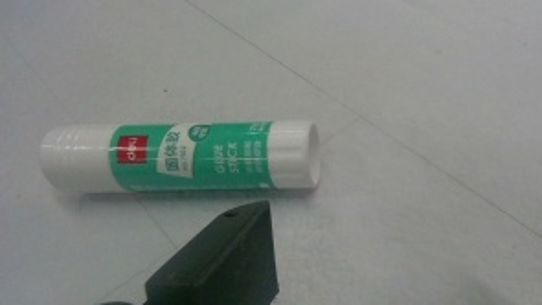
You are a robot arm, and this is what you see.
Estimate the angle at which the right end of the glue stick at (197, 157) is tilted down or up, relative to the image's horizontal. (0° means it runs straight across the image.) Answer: up by 2 degrees
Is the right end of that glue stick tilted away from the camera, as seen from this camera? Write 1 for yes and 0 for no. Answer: 0
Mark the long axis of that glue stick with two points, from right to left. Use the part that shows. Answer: (317, 153) and (40, 161)
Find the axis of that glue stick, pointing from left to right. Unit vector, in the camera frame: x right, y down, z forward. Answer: [0.96, -0.04, -0.29]
